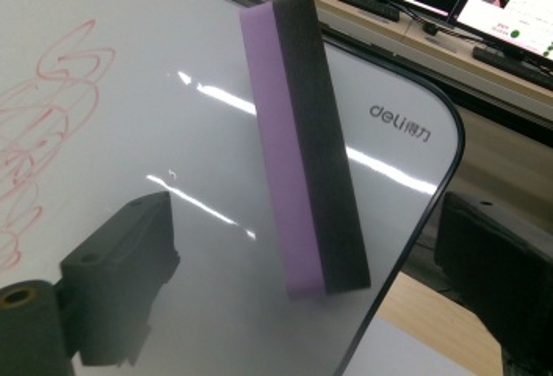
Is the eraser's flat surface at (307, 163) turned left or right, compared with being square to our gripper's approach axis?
left
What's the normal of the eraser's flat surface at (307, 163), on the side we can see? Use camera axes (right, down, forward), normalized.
x=-0.19, y=-0.07, z=-0.98
